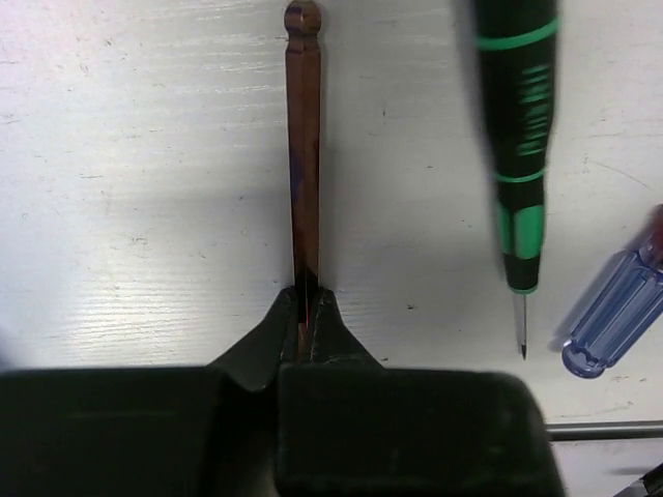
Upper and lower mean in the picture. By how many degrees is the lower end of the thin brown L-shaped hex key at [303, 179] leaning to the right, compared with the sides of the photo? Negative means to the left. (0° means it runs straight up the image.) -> 1
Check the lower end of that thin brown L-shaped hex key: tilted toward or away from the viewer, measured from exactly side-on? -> Away.
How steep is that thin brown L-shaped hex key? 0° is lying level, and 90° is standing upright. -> 1 deg.
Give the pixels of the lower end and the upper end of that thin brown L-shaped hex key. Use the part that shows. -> [306, 337] and [301, 0]
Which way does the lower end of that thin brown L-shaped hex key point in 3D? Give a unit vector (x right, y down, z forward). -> x=-0.03, y=0.78, z=0.63
